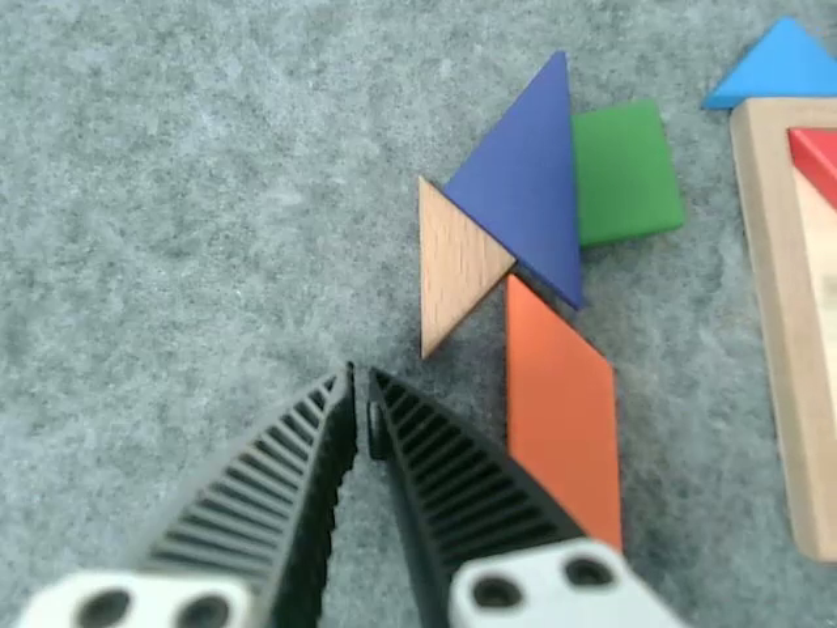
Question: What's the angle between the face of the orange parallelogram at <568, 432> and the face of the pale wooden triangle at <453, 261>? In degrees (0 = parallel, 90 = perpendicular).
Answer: 6 degrees

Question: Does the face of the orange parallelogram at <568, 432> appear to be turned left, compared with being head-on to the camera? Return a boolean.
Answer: False

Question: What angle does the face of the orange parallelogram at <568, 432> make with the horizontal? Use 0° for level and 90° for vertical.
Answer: 3 degrees

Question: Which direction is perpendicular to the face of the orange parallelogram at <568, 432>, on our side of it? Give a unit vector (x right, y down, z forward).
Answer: (0.10, -0.21, -0.97)

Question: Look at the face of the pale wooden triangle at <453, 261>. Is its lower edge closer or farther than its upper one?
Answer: Closer

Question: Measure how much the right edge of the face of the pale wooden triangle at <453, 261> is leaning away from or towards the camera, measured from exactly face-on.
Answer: 6 degrees away from the camera

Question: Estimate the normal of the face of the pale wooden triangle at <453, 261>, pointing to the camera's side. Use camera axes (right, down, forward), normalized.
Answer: (0.05, -0.13, -0.99)

